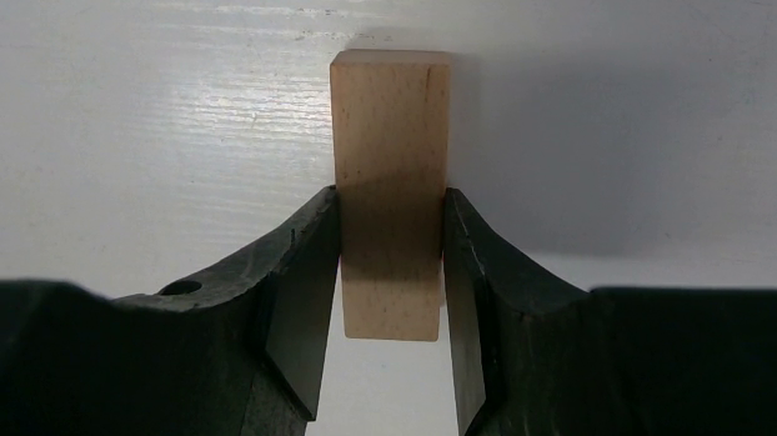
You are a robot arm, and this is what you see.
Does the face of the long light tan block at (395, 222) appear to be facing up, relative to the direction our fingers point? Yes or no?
yes

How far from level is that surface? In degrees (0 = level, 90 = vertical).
3 deg

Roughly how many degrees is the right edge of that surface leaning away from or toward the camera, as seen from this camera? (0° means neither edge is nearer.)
5 deg toward

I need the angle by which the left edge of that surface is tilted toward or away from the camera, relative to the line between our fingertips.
2 deg away

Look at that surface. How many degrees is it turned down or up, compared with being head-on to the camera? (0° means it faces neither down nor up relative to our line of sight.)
32 deg down

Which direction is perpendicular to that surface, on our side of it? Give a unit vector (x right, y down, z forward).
[-0.09, 0.53, -0.85]

